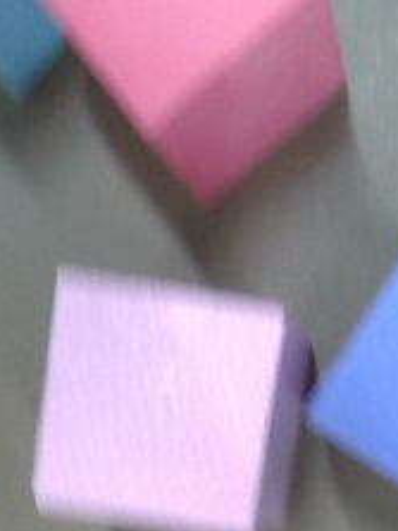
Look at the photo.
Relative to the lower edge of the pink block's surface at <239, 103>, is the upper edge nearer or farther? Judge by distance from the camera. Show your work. Normal (right, down, forward): (0.60, 0.73, -0.34)
Result: nearer
